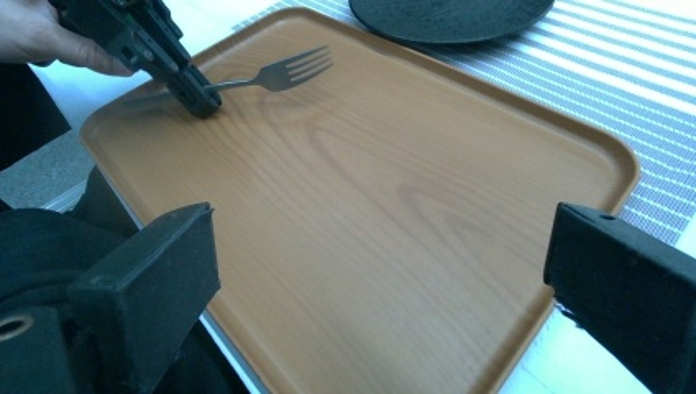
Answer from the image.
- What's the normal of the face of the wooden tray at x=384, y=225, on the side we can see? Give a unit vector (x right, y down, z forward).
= (-0.11, -0.58, -0.80)
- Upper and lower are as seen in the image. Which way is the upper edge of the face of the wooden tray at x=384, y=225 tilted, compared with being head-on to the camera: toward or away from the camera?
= away
